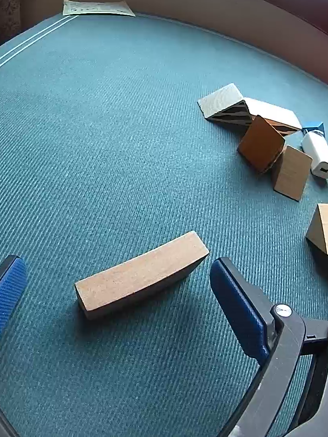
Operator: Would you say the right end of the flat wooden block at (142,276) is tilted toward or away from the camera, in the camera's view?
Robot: Away from the camera
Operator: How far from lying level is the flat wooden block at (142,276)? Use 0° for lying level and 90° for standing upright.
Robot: 1°
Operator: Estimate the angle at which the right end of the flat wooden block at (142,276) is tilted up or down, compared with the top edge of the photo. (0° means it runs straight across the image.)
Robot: 27° up
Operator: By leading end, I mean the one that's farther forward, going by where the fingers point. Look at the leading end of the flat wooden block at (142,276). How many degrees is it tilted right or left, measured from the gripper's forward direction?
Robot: 66° right
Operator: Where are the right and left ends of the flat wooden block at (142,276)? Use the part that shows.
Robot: (204,242) and (78,305)
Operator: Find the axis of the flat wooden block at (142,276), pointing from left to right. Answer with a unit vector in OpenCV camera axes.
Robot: [0.81, -0.37, 0.45]
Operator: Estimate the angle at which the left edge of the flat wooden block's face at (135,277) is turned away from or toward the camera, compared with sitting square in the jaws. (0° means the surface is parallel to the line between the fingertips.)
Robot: 6° toward the camera
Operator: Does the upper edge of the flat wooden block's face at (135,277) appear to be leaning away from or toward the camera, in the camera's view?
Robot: Away from the camera
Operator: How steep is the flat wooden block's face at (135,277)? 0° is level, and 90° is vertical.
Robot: 2°
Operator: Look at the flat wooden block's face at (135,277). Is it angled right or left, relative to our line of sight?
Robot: Right
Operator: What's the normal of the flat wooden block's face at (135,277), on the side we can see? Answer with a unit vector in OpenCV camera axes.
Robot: [0.27, -0.46, -0.84]
